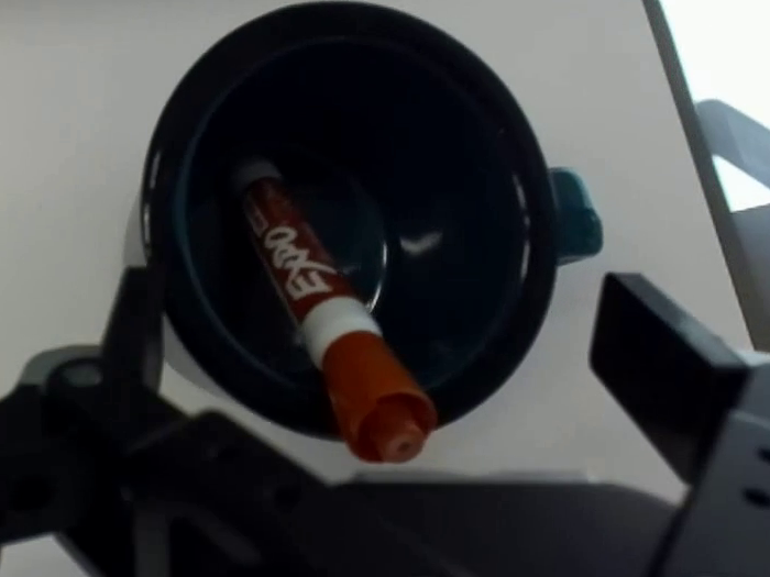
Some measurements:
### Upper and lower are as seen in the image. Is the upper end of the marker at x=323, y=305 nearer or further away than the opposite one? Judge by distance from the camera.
Further away.

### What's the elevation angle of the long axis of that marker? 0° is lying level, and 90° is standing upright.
49 degrees.

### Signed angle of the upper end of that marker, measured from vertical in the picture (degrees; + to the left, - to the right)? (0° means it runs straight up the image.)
30

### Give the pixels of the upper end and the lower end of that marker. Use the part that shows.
x=241, y=163 and x=410, y=458

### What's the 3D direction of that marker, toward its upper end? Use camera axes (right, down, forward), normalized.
x=-0.39, y=-0.57, z=0.73

